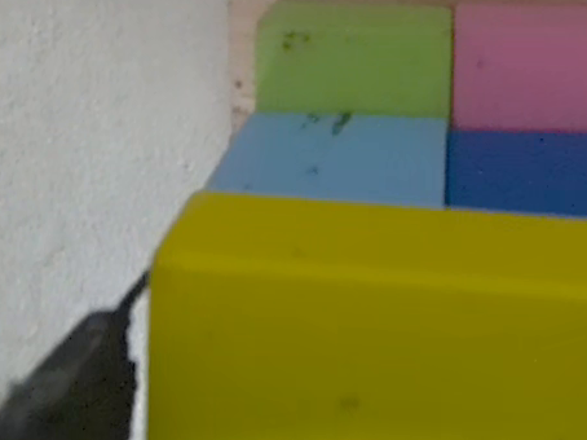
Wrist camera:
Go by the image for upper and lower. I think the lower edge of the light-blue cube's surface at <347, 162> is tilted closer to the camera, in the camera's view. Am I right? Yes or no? yes
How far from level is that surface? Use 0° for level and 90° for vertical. 90°
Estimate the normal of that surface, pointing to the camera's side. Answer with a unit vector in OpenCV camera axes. x=-0.01, y=-0.89, z=-0.45
